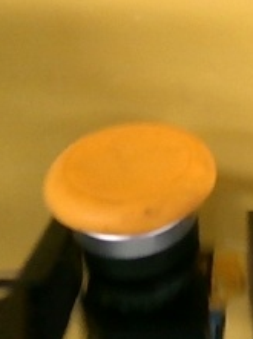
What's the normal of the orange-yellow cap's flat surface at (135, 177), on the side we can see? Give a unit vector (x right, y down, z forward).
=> (-0.10, -0.74, -0.66)
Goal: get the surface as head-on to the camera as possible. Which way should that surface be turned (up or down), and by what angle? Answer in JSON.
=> {"turn": "down", "degrees": 47}
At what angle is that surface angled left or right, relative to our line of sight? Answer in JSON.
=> {"direction": "left", "degrees": 7}
